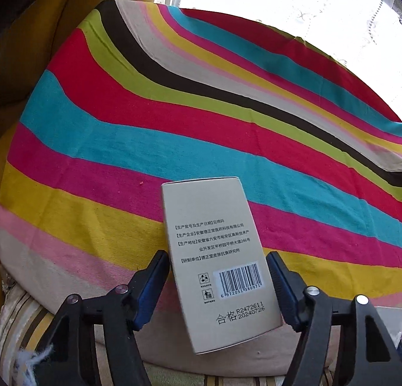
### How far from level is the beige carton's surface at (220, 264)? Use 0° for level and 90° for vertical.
4°

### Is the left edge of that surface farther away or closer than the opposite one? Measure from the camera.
closer

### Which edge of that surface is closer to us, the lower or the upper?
lower

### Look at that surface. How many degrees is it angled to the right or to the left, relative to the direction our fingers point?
right by 10°

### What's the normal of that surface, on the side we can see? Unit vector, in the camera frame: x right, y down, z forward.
(0.07, -0.52, -0.85)

